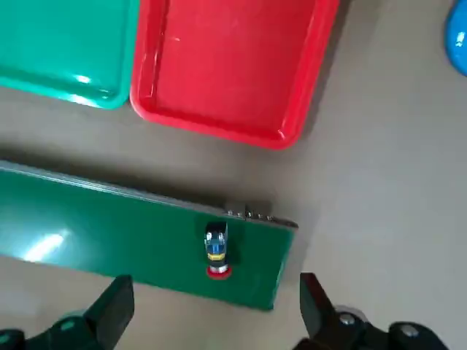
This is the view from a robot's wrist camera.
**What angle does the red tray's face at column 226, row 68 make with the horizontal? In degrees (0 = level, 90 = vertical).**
0°

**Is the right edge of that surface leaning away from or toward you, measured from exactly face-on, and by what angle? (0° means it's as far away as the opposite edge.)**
4° toward

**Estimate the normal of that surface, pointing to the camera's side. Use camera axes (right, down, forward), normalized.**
x=-0.05, y=0.26, z=-0.96

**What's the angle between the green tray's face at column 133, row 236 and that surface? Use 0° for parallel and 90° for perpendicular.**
1°

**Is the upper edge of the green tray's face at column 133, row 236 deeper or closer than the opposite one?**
Closer

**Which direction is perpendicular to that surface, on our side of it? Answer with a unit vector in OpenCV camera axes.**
x=-0.05, y=0.27, z=-0.96

